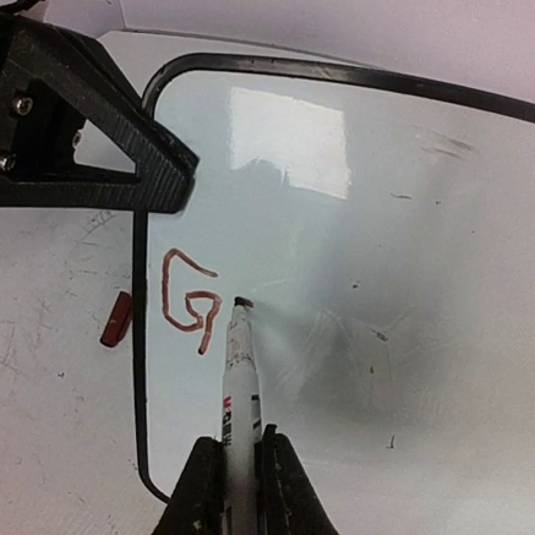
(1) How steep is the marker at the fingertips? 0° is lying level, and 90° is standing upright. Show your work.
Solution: Ends: upper [239, 298]; lower [242, 534]
Axis, lower to upper (right, down, forward): [-0.07, -0.47, 0.88]
Up: [-0.04, -0.60, -0.80]
Result: 25 deg.
